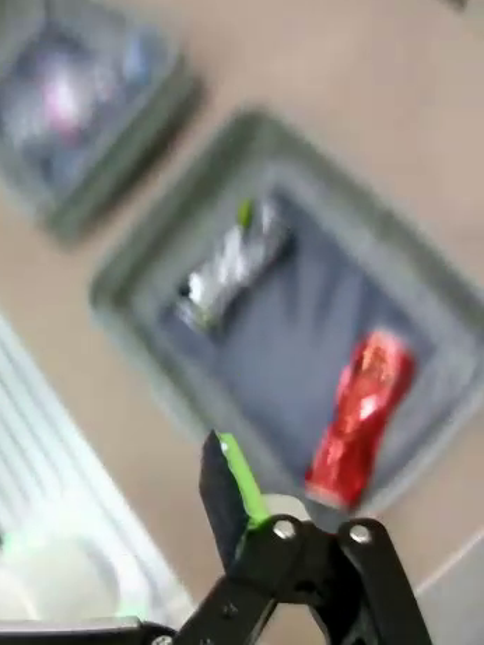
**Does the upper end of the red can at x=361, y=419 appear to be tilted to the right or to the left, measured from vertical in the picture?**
Right.

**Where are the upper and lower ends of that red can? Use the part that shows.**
x=392, y=333 and x=323, y=503

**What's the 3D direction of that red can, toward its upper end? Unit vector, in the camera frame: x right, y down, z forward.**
(0.38, -0.90, 0.20)

